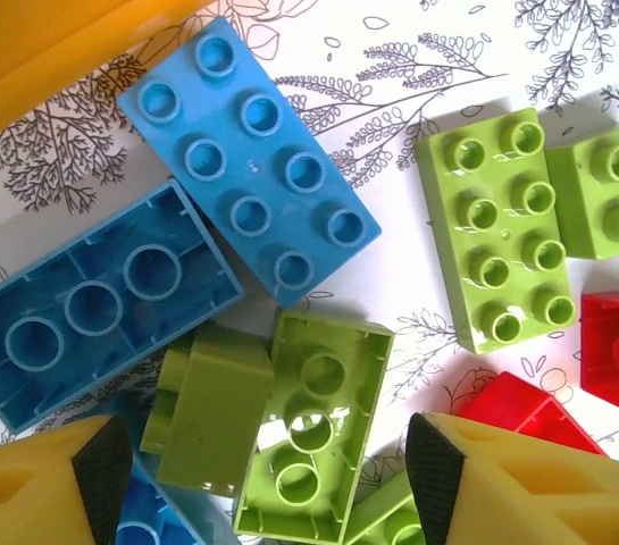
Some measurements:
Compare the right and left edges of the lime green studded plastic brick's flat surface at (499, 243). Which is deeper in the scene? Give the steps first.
Normal (right, down, forward): (0.17, 0.13, -0.98)
Result: The right edge.
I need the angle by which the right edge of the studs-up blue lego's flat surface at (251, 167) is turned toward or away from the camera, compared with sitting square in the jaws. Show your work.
Normal (right, down, forward): (0.21, 0.12, -0.97)
Line between the fingertips: (0.99, -0.02, 0.10)
Result: Away from the camera by 6 deg.
